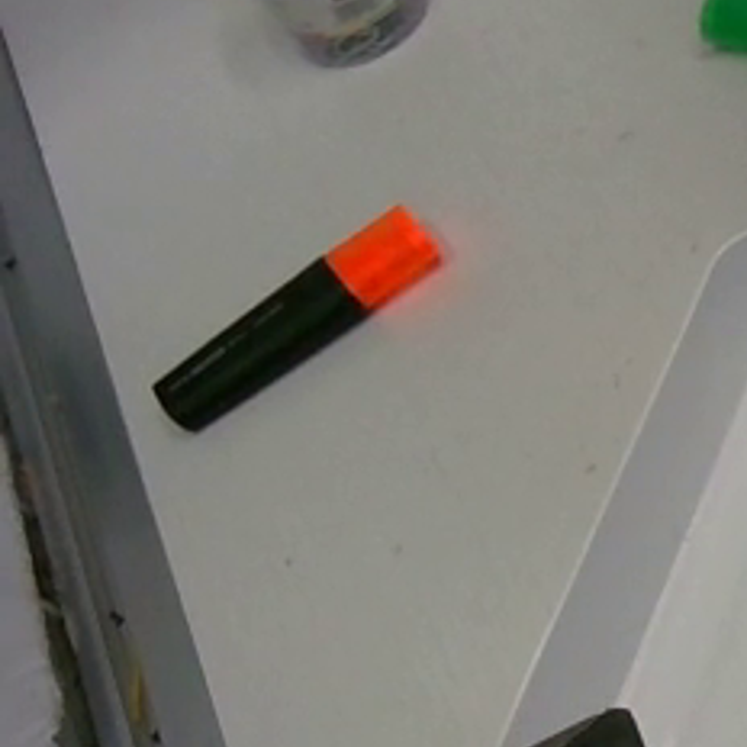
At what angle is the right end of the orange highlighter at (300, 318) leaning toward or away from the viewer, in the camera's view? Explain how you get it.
Ends: right (422, 226); left (171, 415)
Axis, left to right (right, down, forward): [0.75, -0.65, -0.10]
Result: Toward by 6°
